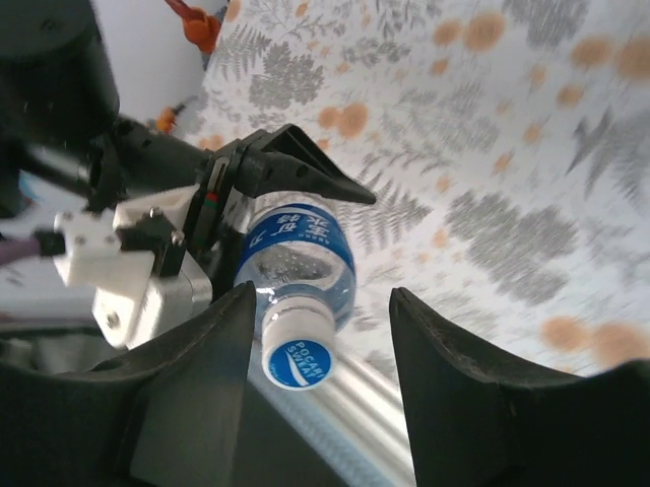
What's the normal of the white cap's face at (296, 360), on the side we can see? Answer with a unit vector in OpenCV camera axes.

(0.05, 0.35, -0.93)

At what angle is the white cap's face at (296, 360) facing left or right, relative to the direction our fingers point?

right by 4°

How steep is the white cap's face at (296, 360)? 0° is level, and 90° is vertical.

49°

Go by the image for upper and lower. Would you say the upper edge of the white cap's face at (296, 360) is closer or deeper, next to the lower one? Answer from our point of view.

closer

